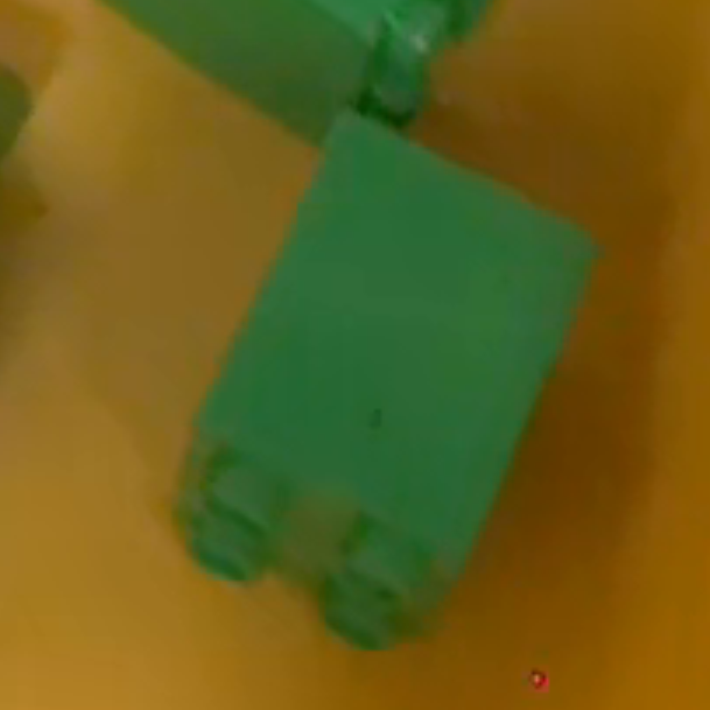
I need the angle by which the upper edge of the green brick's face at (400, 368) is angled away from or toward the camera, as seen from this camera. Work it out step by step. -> Normal (right, down, forward): (0.10, -0.37, -0.92)
Result: away by 21 deg
